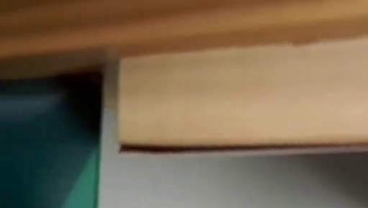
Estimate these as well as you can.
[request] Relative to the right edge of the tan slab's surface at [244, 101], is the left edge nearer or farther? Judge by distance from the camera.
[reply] nearer
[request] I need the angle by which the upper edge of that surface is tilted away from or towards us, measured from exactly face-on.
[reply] 4 deg towards us
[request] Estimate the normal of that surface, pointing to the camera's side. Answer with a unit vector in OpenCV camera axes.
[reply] (0.07, 0.07, -0.99)
